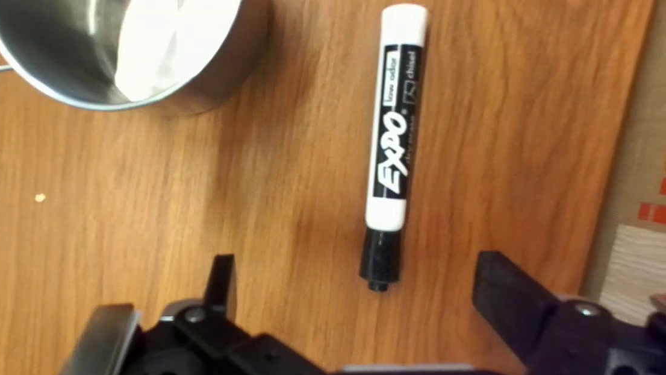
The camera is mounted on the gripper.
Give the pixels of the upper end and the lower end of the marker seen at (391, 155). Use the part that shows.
(407, 3) and (377, 291)
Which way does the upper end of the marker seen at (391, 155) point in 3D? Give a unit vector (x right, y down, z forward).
[0.08, -0.99, -0.11]
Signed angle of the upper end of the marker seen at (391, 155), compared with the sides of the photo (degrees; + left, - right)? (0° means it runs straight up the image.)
-6
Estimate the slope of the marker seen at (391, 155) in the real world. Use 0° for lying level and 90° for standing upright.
2 deg
